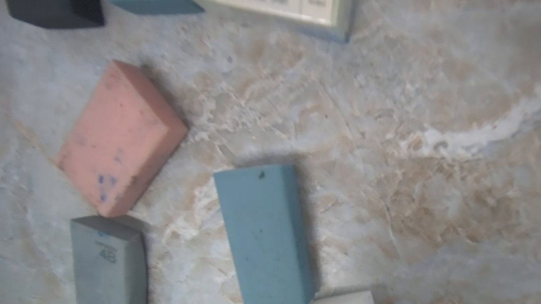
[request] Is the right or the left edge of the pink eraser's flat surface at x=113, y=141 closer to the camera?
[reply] The right edge.
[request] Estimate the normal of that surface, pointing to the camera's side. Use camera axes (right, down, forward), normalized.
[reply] (-0.50, 0.03, -0.87)
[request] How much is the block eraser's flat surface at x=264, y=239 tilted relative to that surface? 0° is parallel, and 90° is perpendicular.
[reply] 1°.
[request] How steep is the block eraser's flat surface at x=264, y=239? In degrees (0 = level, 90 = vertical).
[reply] 0°.
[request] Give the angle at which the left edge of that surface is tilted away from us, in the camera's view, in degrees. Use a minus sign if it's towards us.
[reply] 33
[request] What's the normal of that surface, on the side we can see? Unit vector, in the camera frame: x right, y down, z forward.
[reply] (-0.50, 0.02, -0.86)
